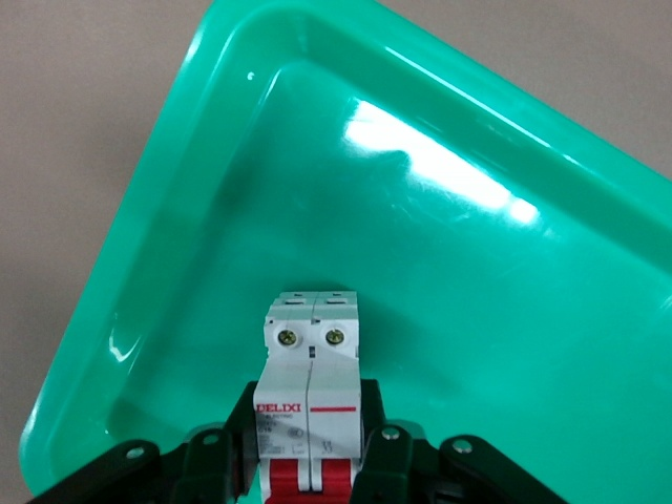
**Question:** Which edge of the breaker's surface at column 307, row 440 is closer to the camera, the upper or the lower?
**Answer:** The upper edge.

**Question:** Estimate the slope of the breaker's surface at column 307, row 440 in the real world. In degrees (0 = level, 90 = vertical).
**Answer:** 8°.

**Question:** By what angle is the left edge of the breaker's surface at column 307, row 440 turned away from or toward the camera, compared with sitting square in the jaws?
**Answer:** 1° away from the camera.

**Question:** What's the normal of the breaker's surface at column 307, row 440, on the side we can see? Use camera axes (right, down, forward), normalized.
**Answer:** (-0.02, 0.07, -1.00)

